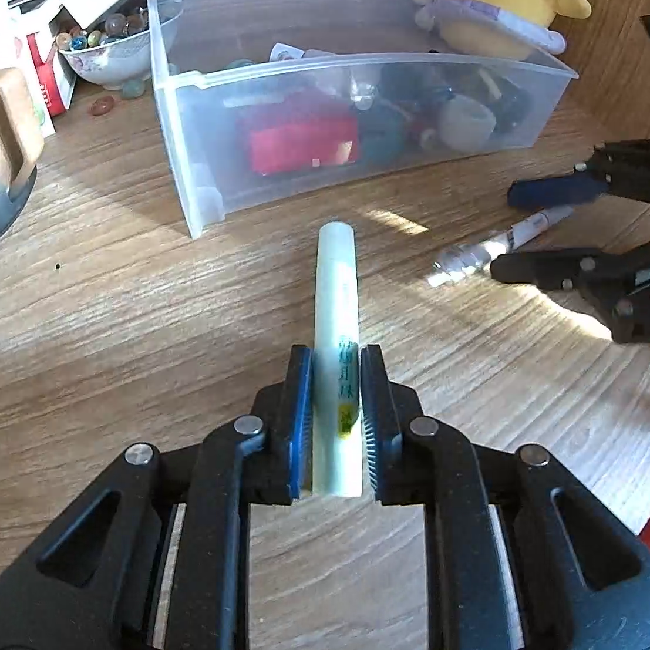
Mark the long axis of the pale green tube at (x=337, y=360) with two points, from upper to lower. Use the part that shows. (x=337, y=221) and (x=337, y=497)
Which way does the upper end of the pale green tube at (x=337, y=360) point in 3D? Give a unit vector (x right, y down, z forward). x=0.02, y=-0.90, z=0.45
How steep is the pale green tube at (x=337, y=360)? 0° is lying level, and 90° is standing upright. 1 degree.
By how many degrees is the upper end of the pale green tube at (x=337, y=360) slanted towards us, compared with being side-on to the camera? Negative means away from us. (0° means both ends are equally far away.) -24
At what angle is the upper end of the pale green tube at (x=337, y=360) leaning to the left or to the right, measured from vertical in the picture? 0 degrees.
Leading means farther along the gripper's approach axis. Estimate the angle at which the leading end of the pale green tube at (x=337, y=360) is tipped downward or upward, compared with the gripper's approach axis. 39 degrees up.
